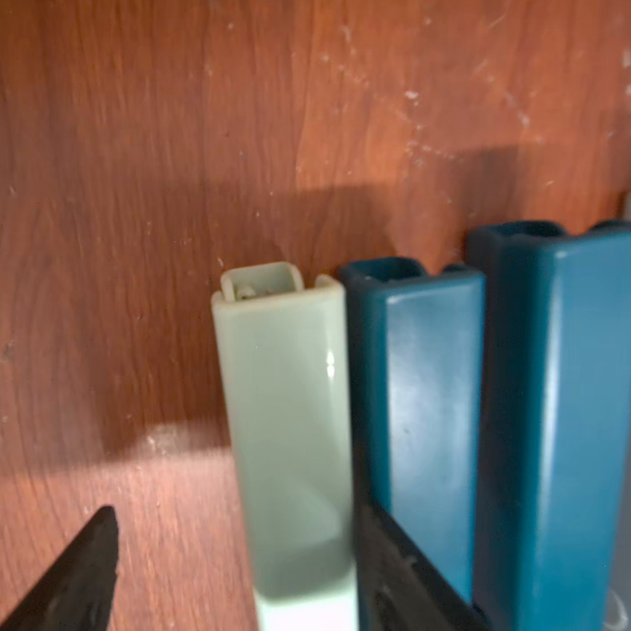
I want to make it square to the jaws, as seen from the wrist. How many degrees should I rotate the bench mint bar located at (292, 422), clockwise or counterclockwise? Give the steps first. Ends: upper (280, 261); lower (307, 630)
Axis, lower to upper (right, down, forward): x=-0.05, y=-0.95, z=-0.30
Fingers: x=-0.16, y=-0.50, z=0.85
Result: turn it 6 deg CW
